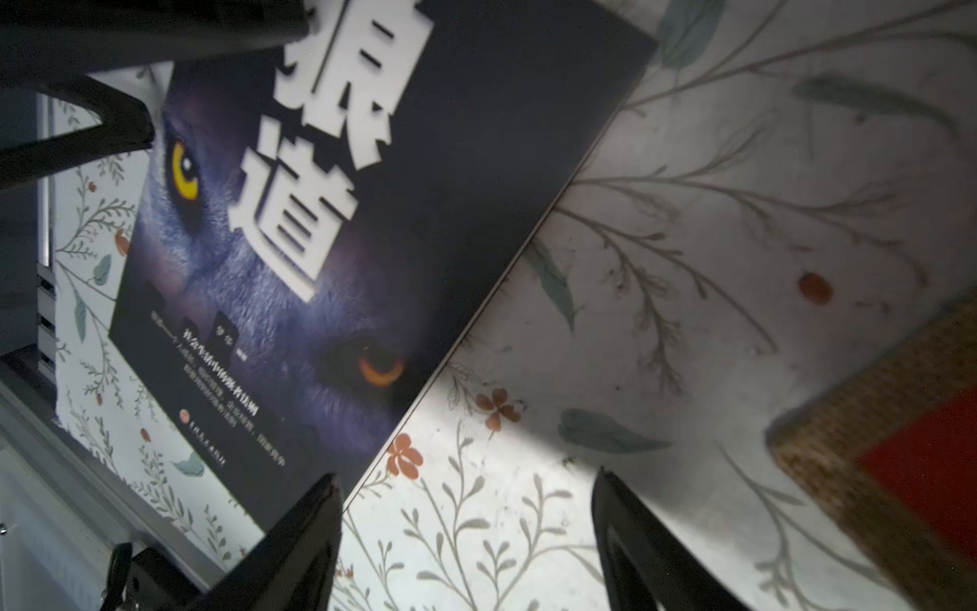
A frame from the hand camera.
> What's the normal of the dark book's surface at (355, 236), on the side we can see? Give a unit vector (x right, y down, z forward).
[-0.30, 0.20, -0.93]
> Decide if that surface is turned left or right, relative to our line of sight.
left
